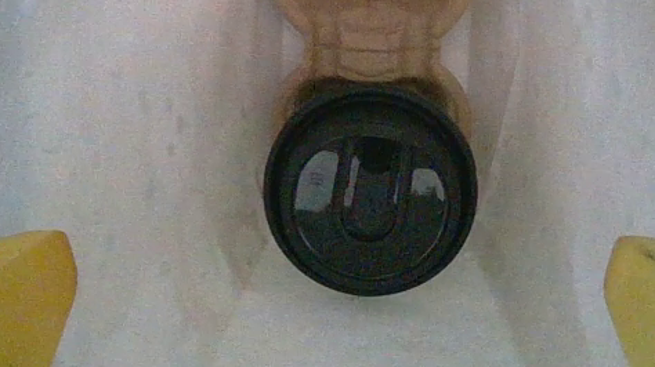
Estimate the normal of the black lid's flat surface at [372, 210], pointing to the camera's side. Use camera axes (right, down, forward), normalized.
[-0.07, 0.32, -0.95]
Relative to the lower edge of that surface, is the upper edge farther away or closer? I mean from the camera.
closer
